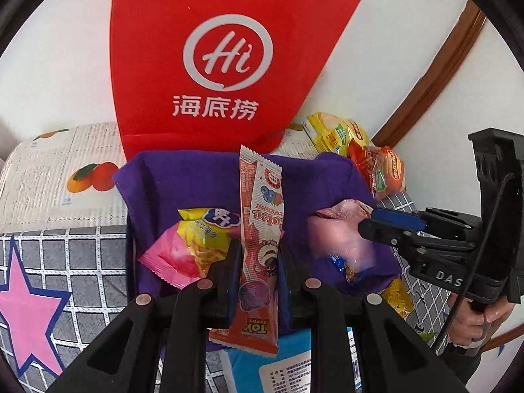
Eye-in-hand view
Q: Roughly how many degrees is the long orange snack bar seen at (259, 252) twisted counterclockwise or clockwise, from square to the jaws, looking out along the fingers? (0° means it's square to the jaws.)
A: 2° clockwise
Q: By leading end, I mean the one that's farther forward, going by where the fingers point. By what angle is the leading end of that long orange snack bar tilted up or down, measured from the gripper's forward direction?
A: 54° up
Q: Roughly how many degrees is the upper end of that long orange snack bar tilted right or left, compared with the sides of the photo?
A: 2° right
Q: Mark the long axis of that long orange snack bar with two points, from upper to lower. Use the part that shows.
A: (261, 146) and (256, 356)
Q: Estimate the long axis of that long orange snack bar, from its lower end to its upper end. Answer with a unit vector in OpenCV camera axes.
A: (0.02, -0.94, 0.34)
